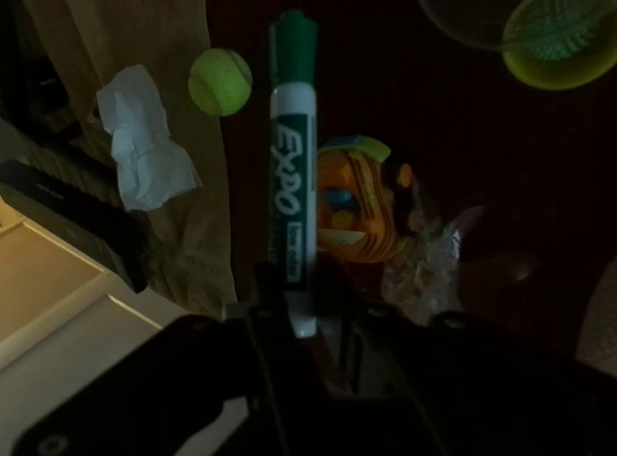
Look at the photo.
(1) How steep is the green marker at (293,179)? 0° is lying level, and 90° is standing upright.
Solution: 28°
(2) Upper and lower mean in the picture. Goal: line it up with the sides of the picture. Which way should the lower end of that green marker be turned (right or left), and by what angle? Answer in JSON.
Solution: {"turn": "none", "degrees": 0}
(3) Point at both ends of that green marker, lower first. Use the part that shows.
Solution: (293,337) and (293,10)
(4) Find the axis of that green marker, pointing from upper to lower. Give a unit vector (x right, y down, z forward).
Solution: (0.00, 1.00, 0.03)
